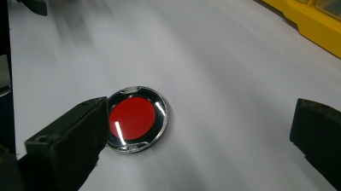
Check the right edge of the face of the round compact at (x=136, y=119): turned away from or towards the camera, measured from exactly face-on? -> towards
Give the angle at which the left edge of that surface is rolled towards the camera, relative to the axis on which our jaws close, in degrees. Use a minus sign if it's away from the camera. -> -5
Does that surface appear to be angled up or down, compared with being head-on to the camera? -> up
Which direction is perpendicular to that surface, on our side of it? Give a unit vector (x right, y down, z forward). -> (-0.12, -0.53, -0.84)
